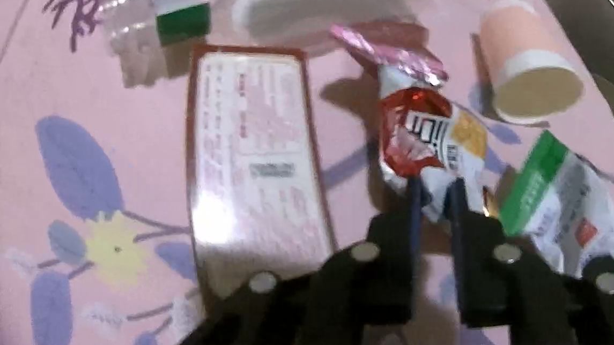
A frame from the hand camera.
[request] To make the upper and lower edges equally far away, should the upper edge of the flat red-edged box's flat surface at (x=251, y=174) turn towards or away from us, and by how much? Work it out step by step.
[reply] Normal (right, down, forward): x=0.20, y=-0.29, z=-0.94
Result: turn it 16 degrees towards us
